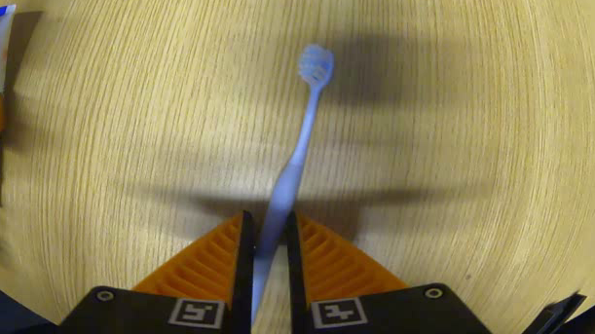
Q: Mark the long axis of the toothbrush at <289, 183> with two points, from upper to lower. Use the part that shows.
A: <325, 46> and <243, 316>
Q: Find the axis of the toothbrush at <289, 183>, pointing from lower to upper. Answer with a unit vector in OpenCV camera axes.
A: (0.24, -0.97, 0.04)
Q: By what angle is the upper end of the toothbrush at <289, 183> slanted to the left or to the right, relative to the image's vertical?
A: 17 degrees right.
